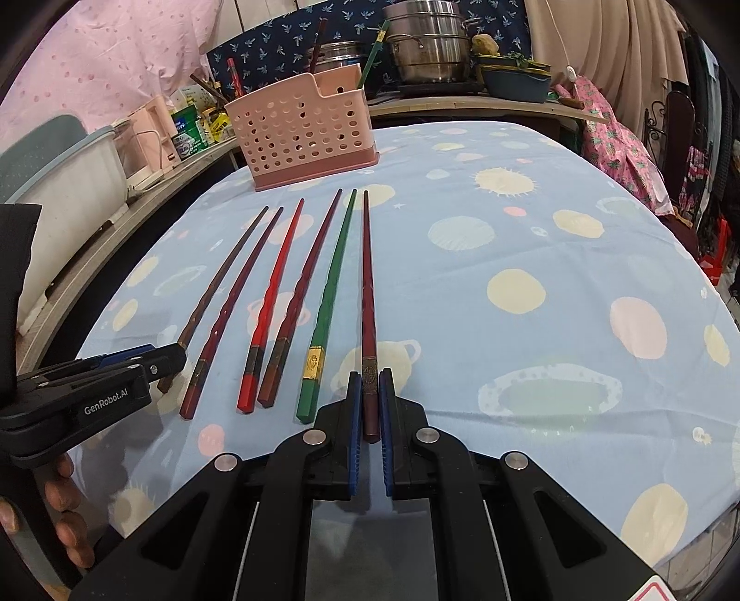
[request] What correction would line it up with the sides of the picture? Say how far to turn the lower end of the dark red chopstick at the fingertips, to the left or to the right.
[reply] turn it 1° to the left
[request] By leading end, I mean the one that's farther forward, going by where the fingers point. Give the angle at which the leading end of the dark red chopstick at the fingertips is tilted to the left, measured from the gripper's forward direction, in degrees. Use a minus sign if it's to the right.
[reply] 2
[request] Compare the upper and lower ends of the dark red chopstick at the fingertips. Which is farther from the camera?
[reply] the upper end
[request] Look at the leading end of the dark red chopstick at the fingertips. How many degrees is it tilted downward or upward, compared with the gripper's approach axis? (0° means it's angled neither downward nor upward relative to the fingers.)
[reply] 30° upward
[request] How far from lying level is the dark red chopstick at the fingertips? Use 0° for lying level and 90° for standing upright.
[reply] 1°
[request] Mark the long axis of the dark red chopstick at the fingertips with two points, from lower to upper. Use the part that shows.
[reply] (372,443) and (365,190)
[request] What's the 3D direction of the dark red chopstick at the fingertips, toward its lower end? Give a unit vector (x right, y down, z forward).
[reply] x=0.02, y=0.68, z=-0.73
